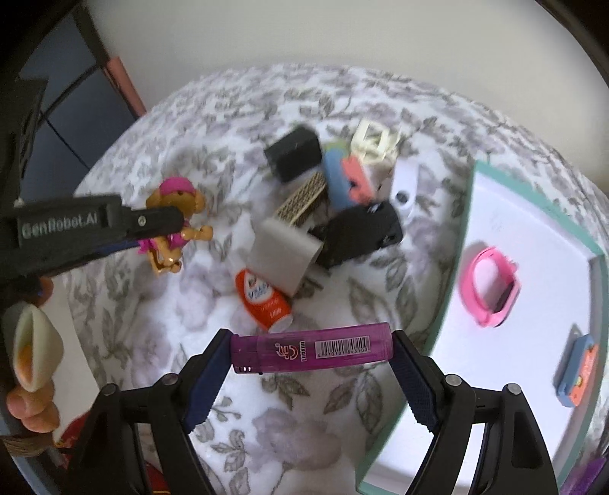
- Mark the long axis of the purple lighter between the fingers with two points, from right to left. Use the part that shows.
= <392, 338> and <227, 357>
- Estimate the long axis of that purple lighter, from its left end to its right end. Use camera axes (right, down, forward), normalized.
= x=0.99, y=-0.11, z=0.02
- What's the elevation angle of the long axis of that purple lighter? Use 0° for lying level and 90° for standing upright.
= 8 deg.
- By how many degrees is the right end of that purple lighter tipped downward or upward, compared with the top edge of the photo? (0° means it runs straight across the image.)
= 6 deg upward.
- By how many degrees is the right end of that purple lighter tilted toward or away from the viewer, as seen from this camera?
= 0 deg.
